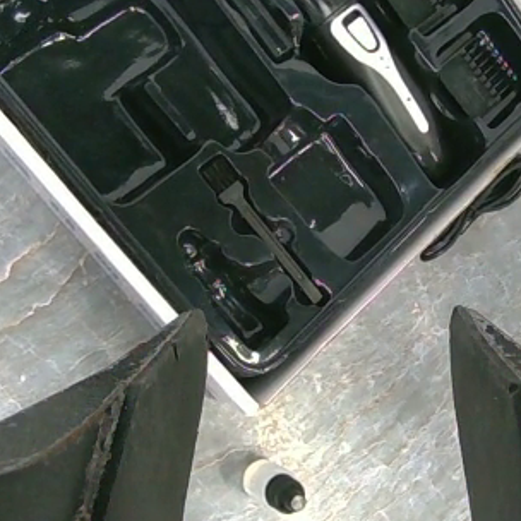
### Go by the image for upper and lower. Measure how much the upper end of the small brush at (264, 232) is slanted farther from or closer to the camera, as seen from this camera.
5° closer

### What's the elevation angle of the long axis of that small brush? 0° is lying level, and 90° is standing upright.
1°

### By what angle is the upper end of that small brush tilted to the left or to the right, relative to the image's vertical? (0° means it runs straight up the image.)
39° left

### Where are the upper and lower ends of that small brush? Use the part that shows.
(208, 162) and (319, 302)

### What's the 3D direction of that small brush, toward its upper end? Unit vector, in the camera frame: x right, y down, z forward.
x=-0.62, y=-0.78, z=-0.11

